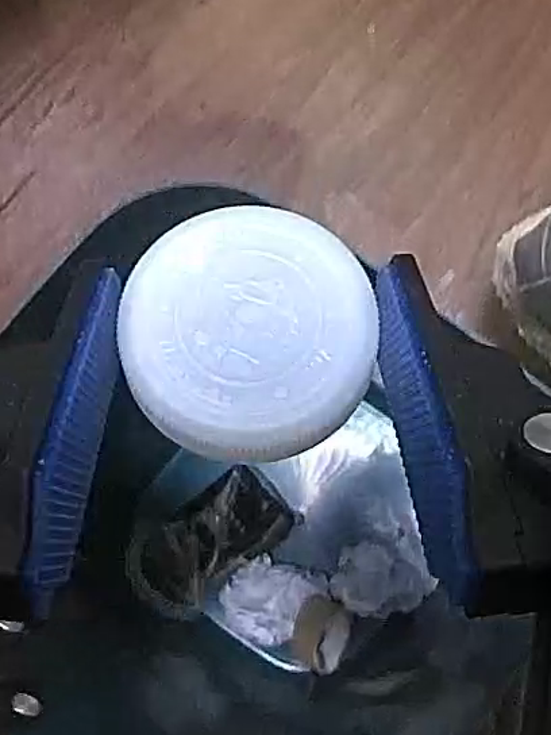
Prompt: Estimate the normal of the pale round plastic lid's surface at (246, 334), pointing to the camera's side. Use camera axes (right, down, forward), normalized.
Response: (0.05, -0.16, -0.99)

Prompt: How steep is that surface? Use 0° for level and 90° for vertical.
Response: 11 degrees.

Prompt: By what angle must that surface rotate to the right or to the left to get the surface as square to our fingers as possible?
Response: Turn it left by 2 degrees.

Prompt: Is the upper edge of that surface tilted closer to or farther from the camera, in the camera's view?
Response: Farther.

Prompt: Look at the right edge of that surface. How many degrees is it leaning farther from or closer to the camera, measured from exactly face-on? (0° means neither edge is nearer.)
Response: Farther by 1 degree.

